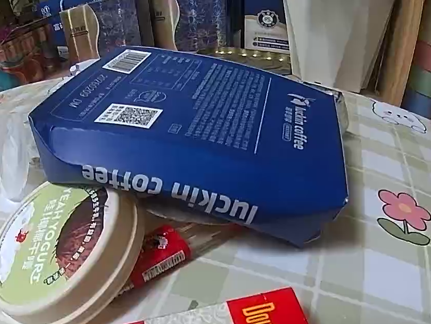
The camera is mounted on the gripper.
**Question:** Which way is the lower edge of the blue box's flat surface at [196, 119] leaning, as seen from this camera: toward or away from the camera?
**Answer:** toward

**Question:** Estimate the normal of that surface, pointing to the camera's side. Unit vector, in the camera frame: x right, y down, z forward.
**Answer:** x=0.16, y=-0.75, z=-0.64

